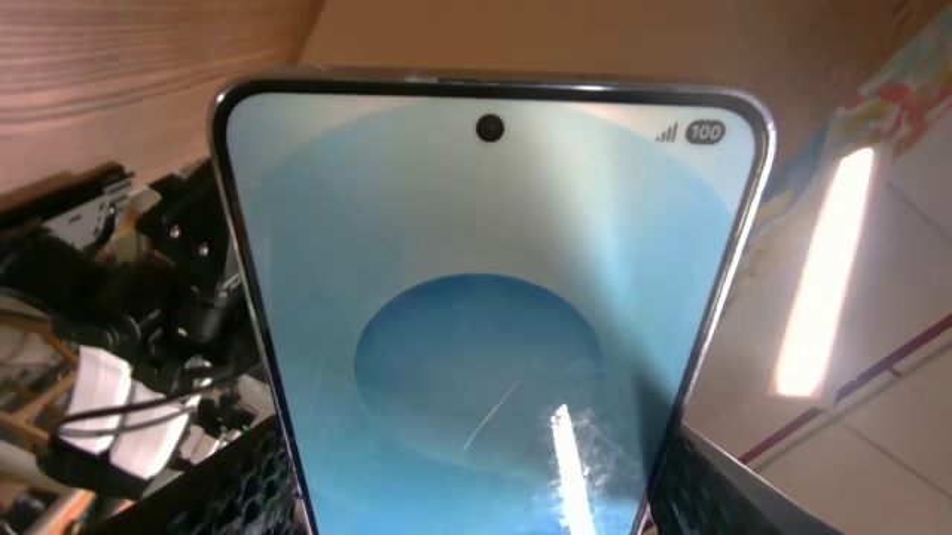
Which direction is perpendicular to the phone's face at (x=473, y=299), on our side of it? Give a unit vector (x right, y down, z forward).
(-0.03, 0.42, -0.91)
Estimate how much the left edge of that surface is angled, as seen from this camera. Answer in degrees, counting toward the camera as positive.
-2
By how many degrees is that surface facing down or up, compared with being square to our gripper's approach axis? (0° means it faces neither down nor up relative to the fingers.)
1° up
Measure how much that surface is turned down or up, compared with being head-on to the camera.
28° down
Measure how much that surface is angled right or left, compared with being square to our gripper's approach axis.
1° left
